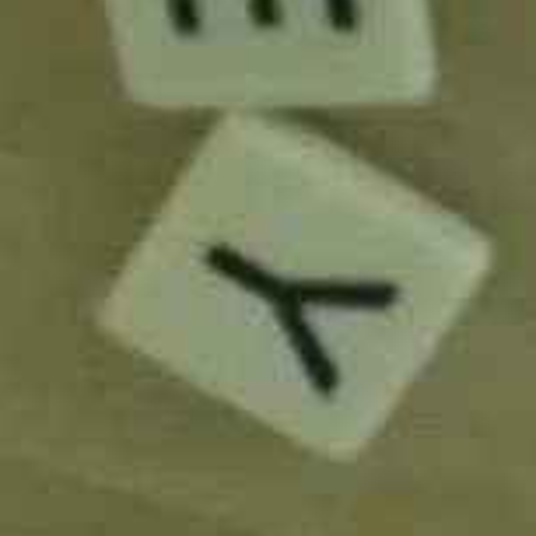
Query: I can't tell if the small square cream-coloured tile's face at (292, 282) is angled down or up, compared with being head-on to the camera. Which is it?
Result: down
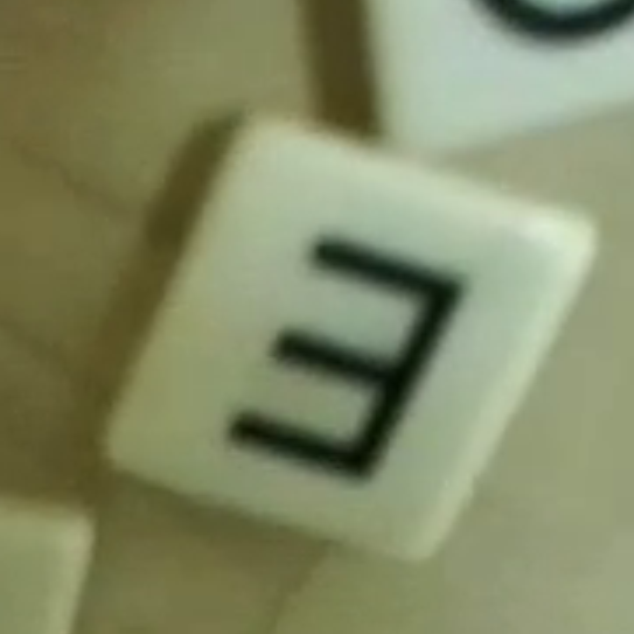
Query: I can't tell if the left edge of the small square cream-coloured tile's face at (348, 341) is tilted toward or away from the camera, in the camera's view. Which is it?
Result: toward
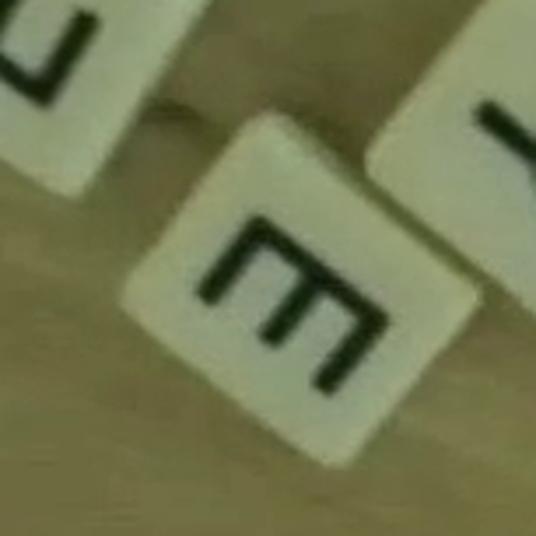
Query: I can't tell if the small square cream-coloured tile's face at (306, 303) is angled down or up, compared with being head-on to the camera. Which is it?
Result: down
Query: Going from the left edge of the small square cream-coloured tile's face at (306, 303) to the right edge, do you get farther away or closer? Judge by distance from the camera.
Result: closer
